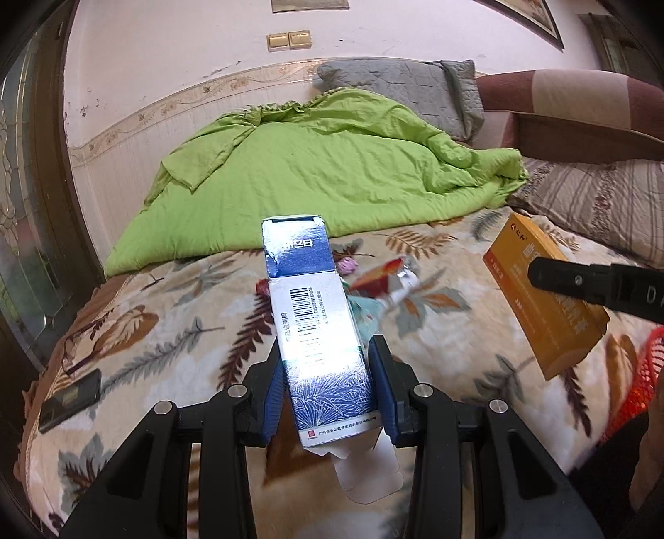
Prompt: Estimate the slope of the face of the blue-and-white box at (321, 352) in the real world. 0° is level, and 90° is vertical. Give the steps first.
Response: Normal (right, down, forward): [0.18, -0.52, -0.83]
Up: [-0.13, -0.88, -0.46]
Result: 35 deg

